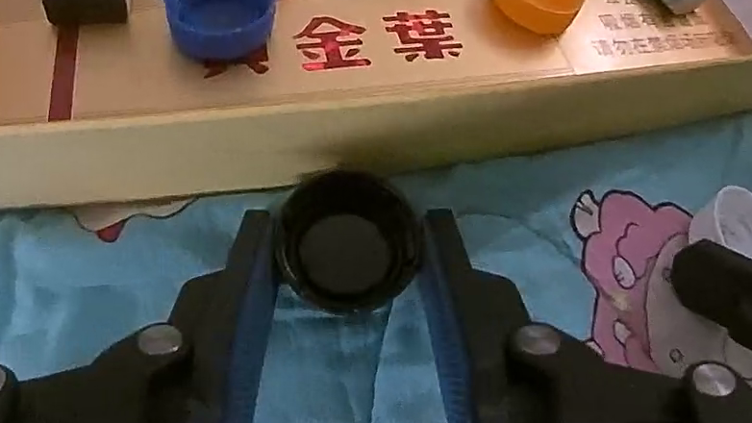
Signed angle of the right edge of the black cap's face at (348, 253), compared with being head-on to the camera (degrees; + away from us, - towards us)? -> -4
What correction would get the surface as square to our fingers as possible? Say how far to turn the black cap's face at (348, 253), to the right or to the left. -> turn it 7° right
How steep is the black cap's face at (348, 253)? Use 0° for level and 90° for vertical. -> 19°
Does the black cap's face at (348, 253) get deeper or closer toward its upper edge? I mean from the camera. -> deeper
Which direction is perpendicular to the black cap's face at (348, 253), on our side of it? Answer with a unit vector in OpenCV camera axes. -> x=-0.03, y=-0.22, z=-0.98
